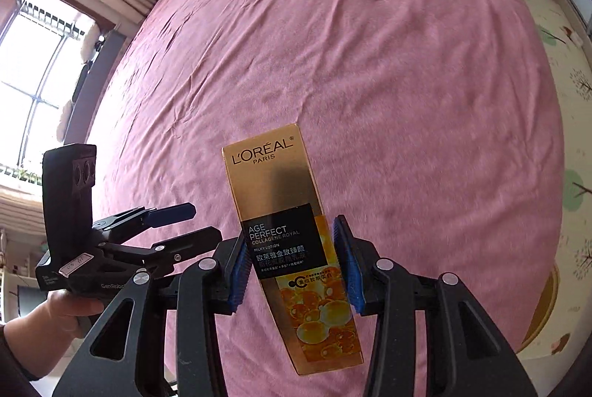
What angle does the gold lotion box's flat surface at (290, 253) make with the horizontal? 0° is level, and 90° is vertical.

23°

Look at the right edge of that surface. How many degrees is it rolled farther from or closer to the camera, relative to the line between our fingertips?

6° closer

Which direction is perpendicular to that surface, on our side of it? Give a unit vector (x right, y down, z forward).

x=-0.09, y=0.02, z=-1.00

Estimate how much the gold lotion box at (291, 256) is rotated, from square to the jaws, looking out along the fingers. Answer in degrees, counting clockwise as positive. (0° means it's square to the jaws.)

-17

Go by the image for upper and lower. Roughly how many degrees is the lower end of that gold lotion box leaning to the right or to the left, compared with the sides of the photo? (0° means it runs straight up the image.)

17° right

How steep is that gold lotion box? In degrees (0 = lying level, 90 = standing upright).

13°

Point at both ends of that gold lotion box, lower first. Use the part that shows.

(331, 374) and (257, 133)

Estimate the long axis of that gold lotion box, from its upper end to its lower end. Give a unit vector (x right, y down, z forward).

x=0.27, y=0.96, z=0.00

